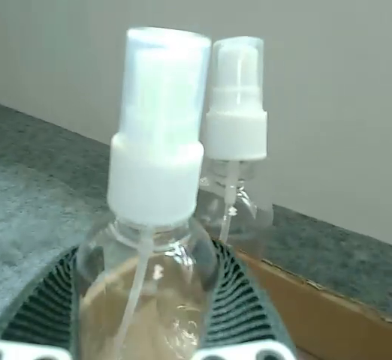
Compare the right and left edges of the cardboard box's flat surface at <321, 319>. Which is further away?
the left edge
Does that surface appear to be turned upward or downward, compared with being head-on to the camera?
downward
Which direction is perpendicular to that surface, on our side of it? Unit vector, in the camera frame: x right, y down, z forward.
x=-0.45, y=0.26, z=-0.85
